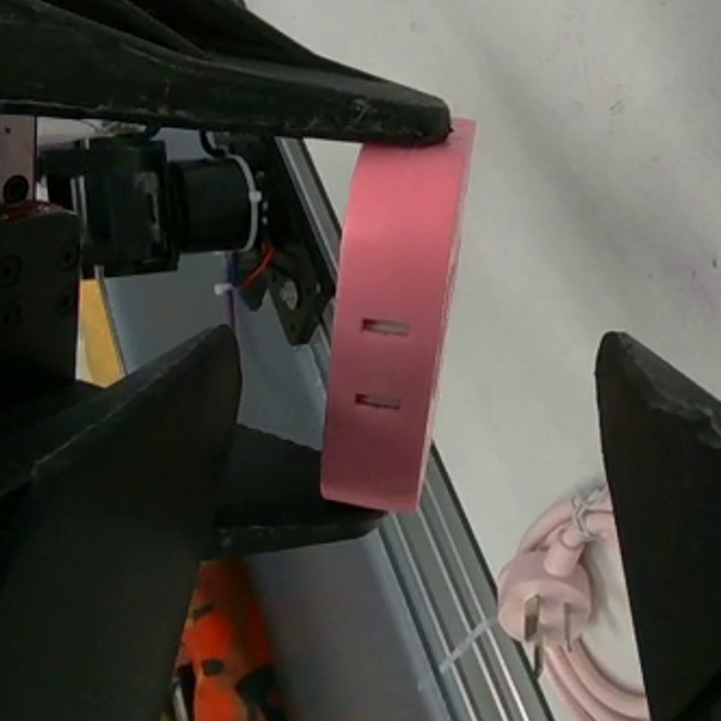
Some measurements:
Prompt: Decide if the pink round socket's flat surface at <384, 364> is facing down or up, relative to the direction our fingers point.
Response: Up

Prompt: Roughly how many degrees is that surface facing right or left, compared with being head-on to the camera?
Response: 11 deg left

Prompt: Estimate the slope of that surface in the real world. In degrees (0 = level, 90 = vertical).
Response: 51 deg

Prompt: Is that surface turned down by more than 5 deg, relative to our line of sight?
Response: Yes

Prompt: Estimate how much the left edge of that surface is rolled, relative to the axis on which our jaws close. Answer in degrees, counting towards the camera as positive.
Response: -6

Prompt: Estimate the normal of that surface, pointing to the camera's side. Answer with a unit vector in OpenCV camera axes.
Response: x=-0.21, y=0.41, z=-0.89

